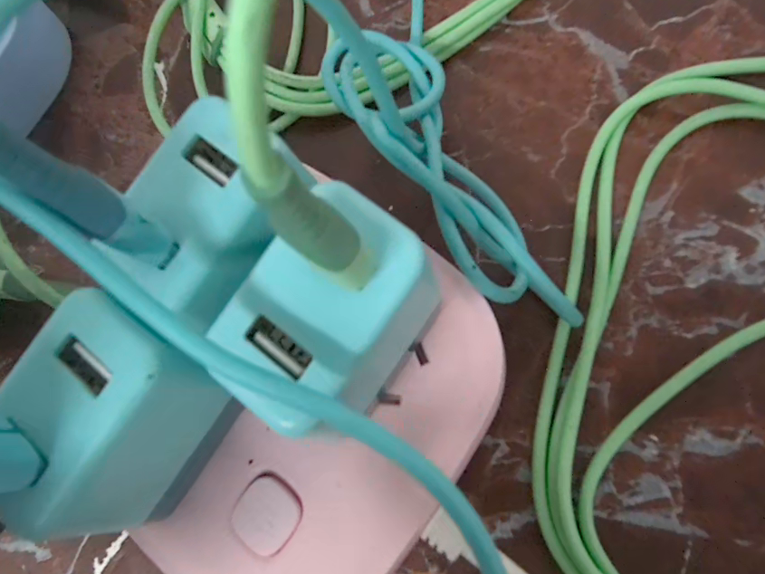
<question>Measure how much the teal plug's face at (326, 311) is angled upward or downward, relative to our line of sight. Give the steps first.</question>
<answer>Normal (right, down, forward): (-0.17, -0.17, -0.97)
Result: Upward by 8°</answer>
